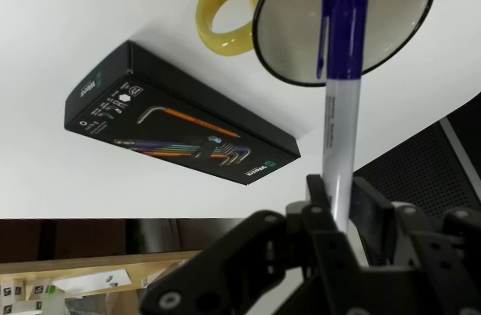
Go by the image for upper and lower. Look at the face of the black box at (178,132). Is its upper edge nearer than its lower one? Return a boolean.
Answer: true
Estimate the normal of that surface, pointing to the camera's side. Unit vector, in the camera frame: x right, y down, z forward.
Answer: [0.16, 0.86, -0.48]
